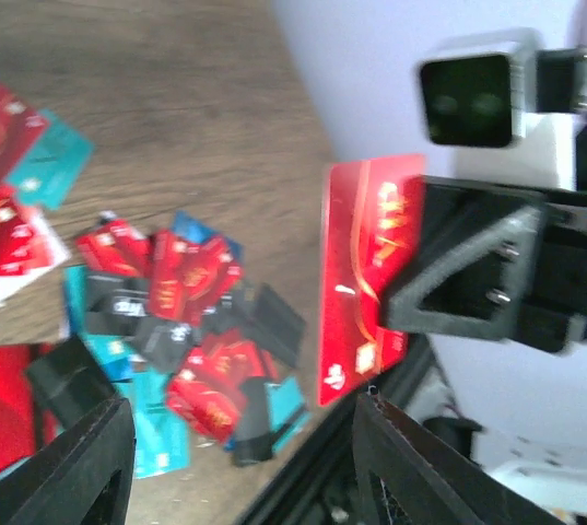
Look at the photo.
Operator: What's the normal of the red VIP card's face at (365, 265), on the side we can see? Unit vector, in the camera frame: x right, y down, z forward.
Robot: (0.67, 0.23, -0.71)
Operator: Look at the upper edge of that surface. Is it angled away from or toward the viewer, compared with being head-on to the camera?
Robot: Toward the viewer
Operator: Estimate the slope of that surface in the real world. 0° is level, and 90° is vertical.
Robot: 30 deg
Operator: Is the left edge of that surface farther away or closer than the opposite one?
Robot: Closer
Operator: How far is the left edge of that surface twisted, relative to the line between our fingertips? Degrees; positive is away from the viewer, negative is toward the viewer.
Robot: -35
